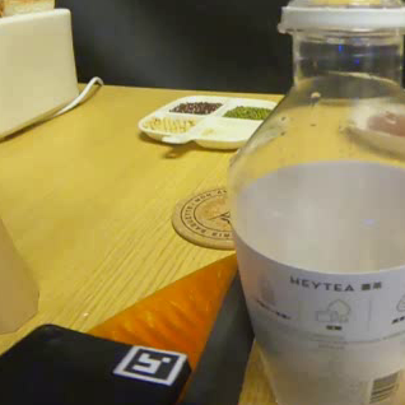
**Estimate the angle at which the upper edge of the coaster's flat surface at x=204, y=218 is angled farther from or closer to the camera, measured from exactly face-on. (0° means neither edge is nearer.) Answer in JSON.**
{"direction": "farther", "degrees": 55}

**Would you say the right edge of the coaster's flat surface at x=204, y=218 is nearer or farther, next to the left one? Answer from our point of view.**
Nearer

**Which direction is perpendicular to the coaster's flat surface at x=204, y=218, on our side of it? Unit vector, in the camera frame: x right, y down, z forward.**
x=-0.20, y=-0.82, z=-0.53

